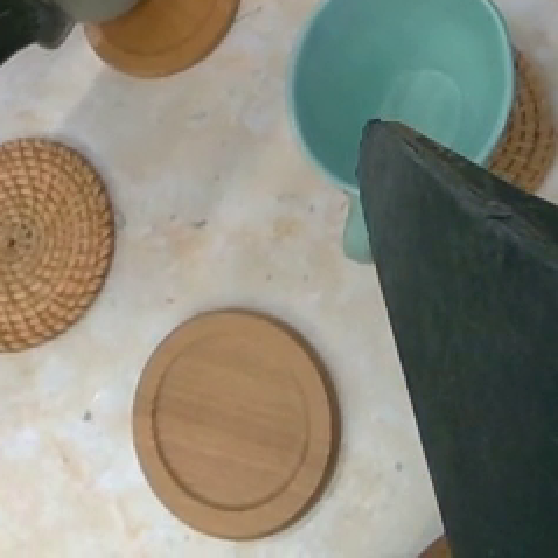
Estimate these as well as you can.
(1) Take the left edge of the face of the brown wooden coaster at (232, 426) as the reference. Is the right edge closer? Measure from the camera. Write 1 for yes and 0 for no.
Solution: 1
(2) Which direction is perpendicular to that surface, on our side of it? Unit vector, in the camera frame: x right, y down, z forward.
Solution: (-0.28, -0.13, -0.95)
